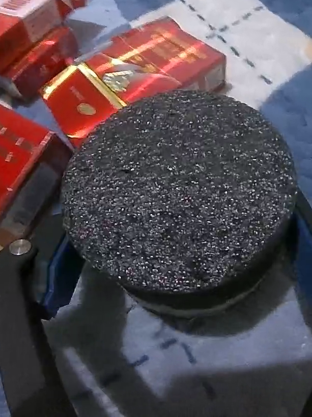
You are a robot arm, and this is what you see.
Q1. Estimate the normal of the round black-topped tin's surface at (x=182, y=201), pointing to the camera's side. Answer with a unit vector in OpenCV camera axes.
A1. x=-0.13, y=-0.35, z=-0.93

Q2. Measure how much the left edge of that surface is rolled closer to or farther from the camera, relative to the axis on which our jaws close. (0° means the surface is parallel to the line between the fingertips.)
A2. 4 degrees farther

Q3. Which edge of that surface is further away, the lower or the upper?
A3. upper

